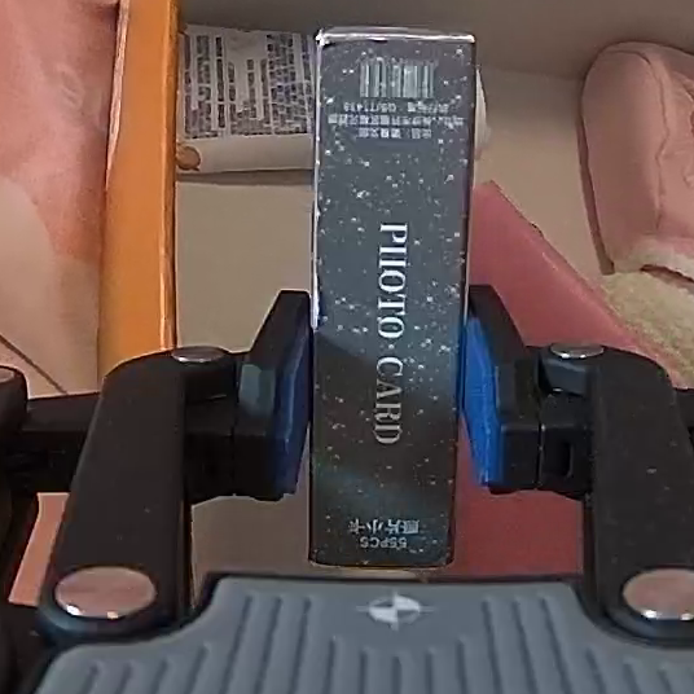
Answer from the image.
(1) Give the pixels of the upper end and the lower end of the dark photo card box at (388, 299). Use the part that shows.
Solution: (397, 28) and (379, 569)
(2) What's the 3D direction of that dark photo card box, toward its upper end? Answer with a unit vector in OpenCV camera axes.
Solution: (0.03, -0.96, -0.27)
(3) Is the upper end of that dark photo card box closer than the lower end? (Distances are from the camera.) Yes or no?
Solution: Yes.
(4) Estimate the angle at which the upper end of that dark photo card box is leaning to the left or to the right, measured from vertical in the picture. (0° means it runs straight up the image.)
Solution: 2 deg to the right.
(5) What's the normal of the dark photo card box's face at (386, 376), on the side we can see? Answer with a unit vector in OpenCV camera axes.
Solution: (-0.04, 0.25, -0.97)
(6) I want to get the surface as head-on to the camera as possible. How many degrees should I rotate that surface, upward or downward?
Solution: Turn it 16 deg upward.
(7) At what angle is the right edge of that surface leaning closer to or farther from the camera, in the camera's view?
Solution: 0 deg.
